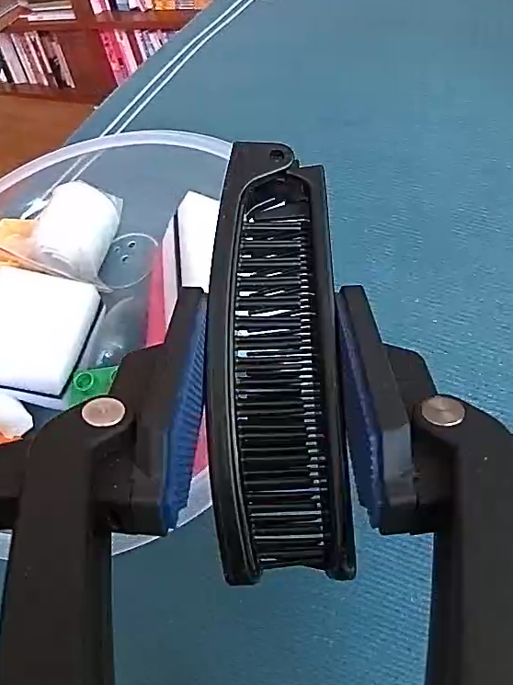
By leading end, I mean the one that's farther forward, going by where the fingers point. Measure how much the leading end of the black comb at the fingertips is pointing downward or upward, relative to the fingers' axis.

35° upward

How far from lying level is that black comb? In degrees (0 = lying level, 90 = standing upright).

10°

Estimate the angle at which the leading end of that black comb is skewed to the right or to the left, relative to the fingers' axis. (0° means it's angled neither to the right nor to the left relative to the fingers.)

2° to the left

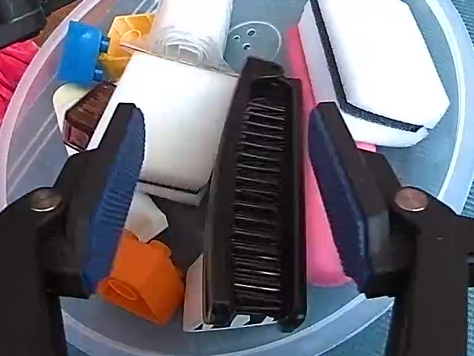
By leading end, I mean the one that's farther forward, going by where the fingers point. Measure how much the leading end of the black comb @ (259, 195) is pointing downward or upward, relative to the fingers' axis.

19° upward

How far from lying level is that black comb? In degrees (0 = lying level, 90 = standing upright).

11°

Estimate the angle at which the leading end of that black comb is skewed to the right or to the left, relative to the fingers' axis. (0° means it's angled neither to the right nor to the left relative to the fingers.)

7° to the right

